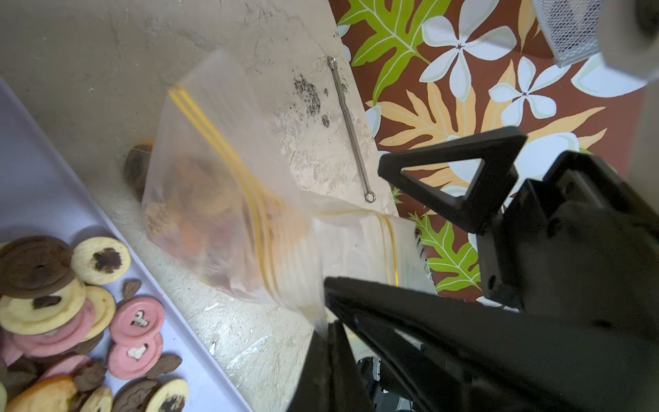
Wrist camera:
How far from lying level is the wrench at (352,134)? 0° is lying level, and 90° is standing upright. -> 1 deg
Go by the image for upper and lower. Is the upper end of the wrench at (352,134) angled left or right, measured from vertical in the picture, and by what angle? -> left by 16 deg
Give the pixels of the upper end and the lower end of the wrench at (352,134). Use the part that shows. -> (329,55) and (371,203)
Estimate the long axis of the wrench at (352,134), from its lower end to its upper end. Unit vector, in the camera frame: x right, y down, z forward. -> x=-0.31, y=-0.94, z=-0.15
